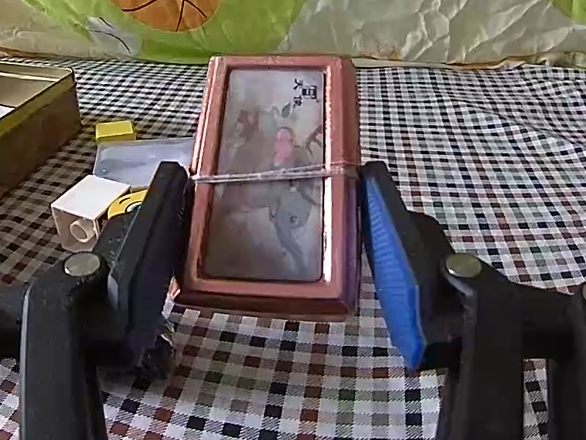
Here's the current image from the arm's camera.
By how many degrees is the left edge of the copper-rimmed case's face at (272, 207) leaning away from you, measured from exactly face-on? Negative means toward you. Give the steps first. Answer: Normal (right, down, forward): x=-0.04, y=-0.34, z=-0.94
Result: 5
